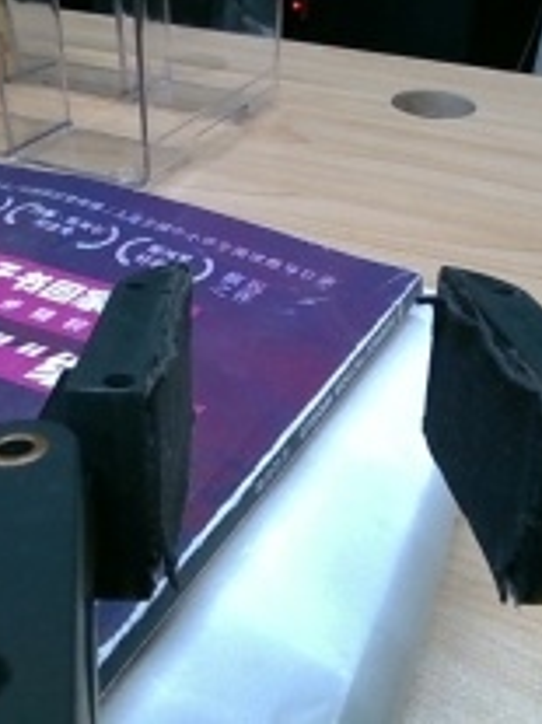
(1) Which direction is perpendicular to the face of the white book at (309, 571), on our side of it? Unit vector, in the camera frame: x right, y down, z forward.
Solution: (0.04, -0.76, -0.65)
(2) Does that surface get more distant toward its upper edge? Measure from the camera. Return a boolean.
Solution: True
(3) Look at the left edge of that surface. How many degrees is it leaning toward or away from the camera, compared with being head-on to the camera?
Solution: Toward the camera by 6°
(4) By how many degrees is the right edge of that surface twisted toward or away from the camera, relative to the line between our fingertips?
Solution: Away from the camera by 1°
